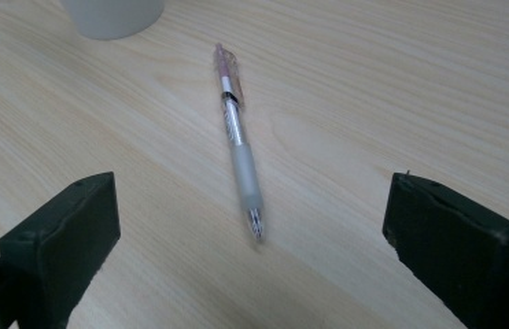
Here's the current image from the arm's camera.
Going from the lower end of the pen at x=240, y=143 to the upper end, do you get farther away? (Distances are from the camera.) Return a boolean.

True

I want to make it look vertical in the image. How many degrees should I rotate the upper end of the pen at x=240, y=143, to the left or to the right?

Turn it 11 degrees to the right

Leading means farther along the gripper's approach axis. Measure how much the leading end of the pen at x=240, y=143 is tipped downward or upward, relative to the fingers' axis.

39 degrees upward

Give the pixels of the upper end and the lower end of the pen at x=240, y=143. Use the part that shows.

x=221, y=43 and x=258, y=240

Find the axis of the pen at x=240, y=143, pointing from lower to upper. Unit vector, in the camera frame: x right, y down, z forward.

(-0.18, -0.84, 0.52)

